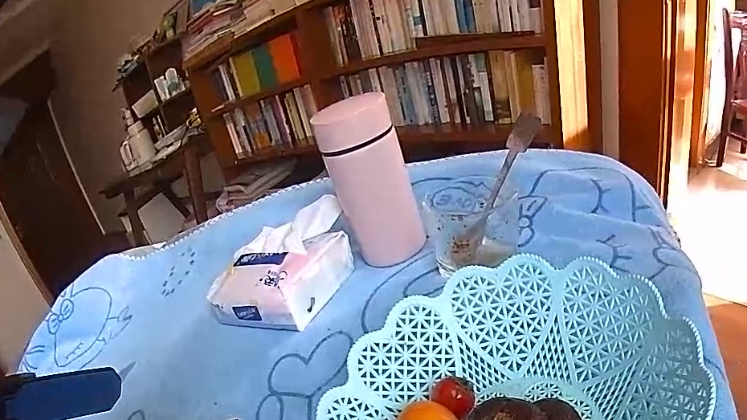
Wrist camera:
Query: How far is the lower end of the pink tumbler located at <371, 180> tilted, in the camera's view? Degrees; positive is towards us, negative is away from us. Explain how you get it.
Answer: Ends: lower <396, 263>; upper <349, 97>
Axis, upper to lower (right, down, forward): (0.28, 0.84, 0.46)
Result: -25
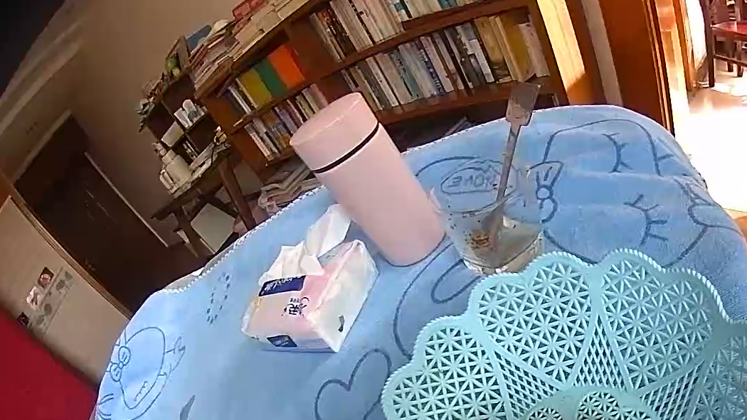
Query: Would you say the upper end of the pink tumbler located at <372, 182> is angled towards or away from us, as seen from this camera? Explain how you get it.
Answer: Ends: upper <321, 109>; lower <425, 258>
Axis, lower to upper (right, down, forward): (-0.52, -0.70, -0.49)
Result: towards
